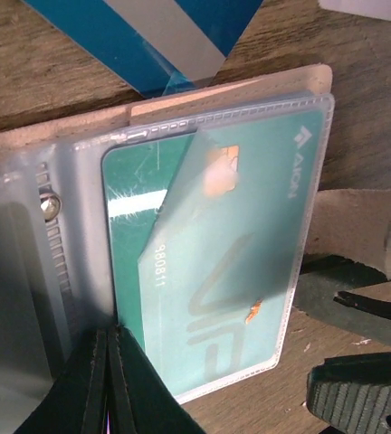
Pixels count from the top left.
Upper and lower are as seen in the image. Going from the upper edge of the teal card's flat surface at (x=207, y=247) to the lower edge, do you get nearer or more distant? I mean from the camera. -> More distant
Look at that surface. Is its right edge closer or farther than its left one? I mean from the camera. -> Farther
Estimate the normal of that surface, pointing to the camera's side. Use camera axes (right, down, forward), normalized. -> [0.52, 0.44, -0.73]
